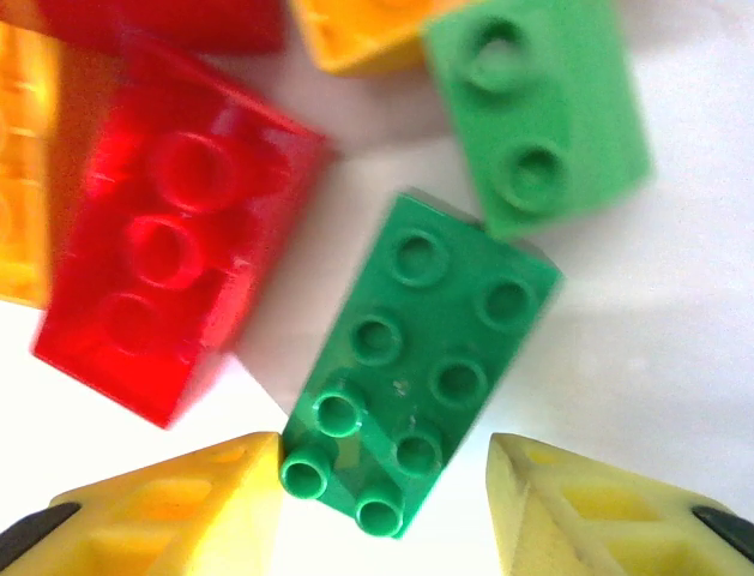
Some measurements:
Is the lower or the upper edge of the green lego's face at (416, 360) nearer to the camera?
Upper
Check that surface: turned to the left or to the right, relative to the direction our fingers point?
Left
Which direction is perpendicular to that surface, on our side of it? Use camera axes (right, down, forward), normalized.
x=-0.19, y=0.22, z=-0.96
